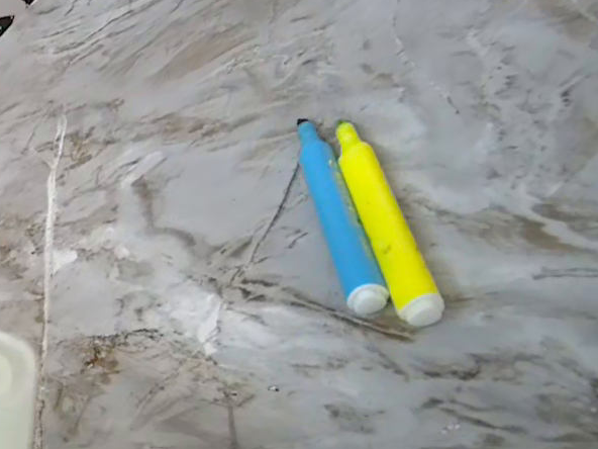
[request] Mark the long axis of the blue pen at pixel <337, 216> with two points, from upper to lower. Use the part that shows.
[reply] <303, 118> and <372, 315>
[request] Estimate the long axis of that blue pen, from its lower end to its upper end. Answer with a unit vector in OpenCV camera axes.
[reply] x=-0.23, y=-0.71, z=0.66
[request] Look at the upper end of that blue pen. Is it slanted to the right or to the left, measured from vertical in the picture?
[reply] left
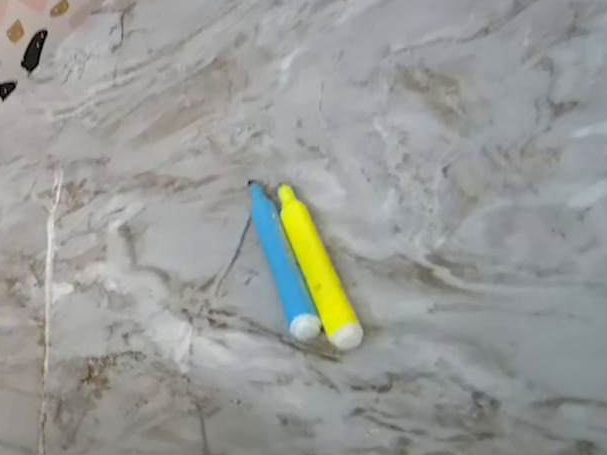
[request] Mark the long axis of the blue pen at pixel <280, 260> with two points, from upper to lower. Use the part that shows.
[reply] <251, 181> and <310, 340>
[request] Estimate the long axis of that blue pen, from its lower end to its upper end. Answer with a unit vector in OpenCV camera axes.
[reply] x=-0.27, y=-0.66, z=0.70
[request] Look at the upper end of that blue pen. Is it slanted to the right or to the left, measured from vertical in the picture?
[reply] left
